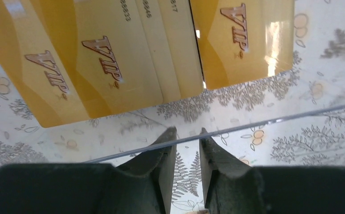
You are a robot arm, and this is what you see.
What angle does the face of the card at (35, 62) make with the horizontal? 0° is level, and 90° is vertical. 1 deg
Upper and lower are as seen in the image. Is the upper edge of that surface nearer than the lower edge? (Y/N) Y
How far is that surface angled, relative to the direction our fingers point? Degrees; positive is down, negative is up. -23
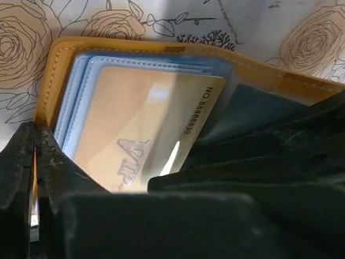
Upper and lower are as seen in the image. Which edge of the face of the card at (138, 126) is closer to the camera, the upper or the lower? upper
